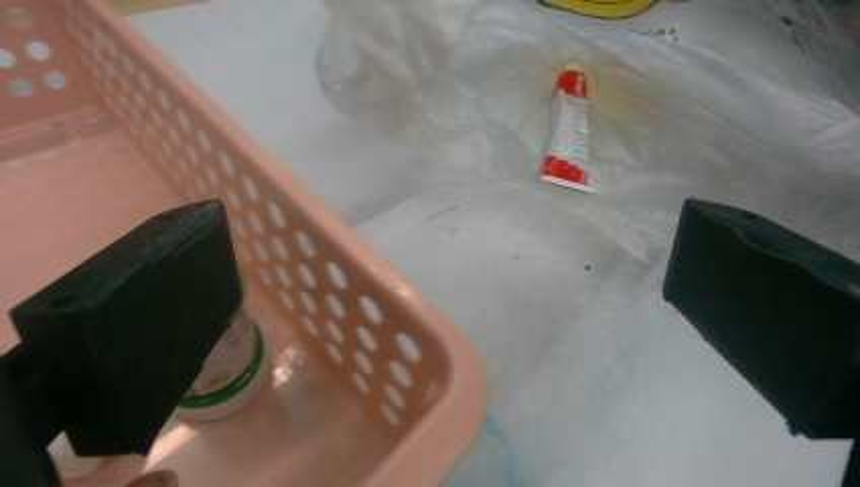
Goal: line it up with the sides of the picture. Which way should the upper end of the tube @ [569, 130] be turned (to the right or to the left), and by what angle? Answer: Turn it left by 4°
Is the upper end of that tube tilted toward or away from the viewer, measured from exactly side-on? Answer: Away
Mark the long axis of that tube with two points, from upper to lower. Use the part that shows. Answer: [573, 65] and [564, 191]
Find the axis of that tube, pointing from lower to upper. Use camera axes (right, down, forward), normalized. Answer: [0.23, -0.79, 0.57]
